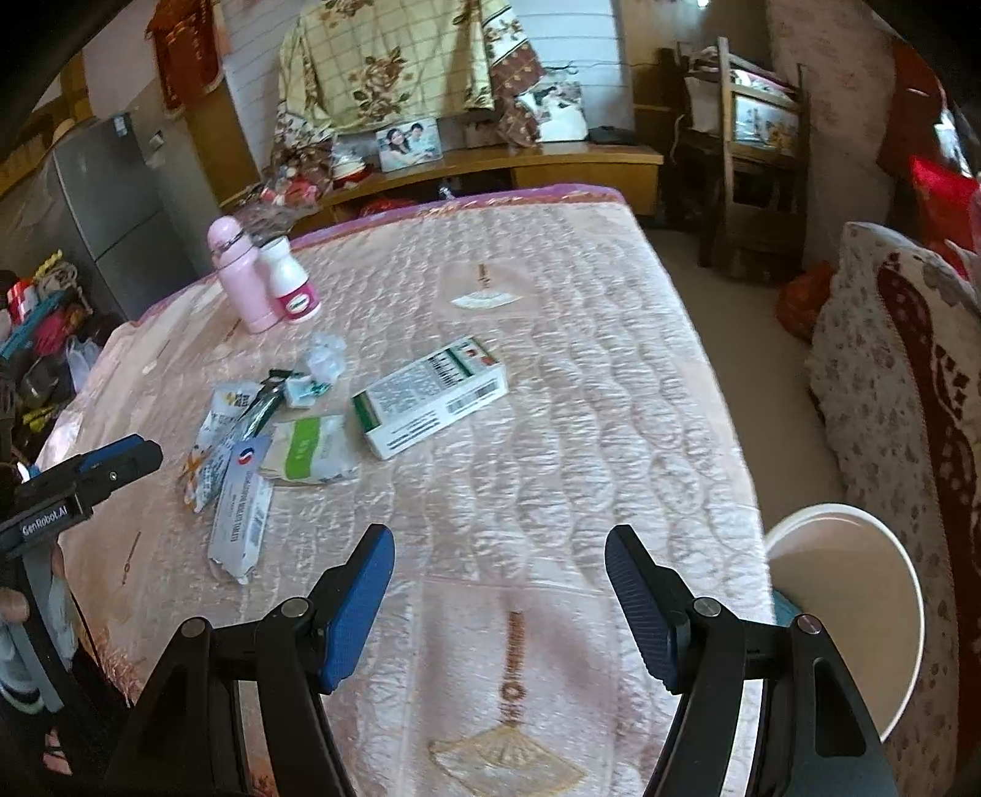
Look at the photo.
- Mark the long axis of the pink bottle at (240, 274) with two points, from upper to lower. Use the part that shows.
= (219, 218) and (264, 330)
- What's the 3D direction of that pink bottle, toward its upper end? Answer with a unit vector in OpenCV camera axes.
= [-0.12, -0.75, -0.65]
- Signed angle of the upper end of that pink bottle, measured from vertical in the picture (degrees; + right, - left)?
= -22
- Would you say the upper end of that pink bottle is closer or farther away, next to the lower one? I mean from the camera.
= closer
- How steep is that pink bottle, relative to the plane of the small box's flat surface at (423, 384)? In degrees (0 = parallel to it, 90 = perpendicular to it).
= 85 degrees
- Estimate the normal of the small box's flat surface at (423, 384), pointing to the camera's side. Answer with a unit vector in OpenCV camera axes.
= [-0.16, -0.69, -0.70]
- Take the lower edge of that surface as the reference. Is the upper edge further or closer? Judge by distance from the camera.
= further
